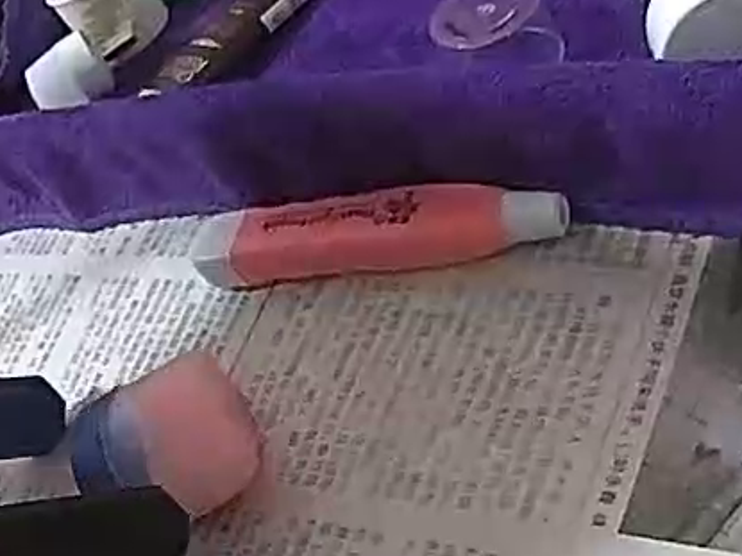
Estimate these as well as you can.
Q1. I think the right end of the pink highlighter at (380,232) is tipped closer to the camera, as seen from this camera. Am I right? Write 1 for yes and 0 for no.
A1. 1

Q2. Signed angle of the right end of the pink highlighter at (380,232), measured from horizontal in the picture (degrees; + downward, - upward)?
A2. -7

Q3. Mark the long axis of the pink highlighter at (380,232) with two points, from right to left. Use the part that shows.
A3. (569,213) and (193,258)

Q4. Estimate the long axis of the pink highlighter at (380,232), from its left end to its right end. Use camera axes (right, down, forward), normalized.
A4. [0.89, -0.08, -0.45]

